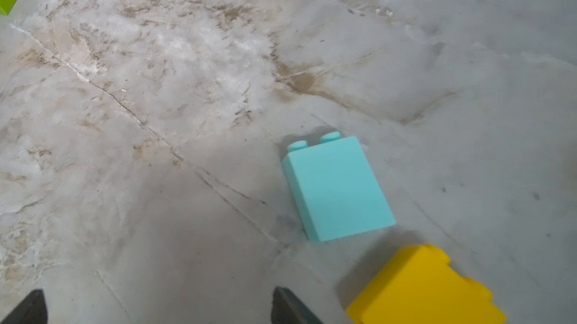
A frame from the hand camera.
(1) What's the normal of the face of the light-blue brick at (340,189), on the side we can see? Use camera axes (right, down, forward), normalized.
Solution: [0.21, -0.27, -0.94]
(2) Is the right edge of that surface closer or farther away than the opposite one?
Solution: farther away
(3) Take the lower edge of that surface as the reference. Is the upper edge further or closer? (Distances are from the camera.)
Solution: further
